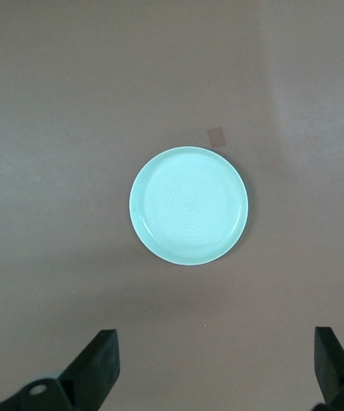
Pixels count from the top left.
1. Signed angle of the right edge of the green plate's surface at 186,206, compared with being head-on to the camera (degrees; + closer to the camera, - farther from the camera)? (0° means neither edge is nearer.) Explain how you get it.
Normal (right, down, forward): (-0.20, 0.06, -0.98)
Result: 9
